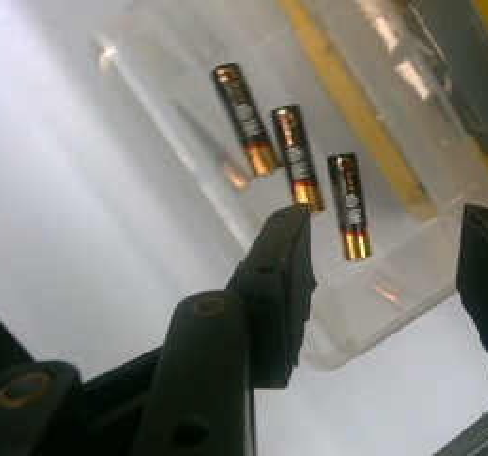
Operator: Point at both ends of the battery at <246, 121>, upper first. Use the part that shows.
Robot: <221, 65> and <269, 174>
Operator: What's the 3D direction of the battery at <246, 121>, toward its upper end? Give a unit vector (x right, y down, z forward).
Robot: x=-0.41, y=-0.91, z=-0.04
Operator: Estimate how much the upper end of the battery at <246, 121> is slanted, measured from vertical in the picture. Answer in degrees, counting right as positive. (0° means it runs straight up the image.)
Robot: -24
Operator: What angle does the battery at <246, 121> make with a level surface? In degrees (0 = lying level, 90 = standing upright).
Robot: 1°
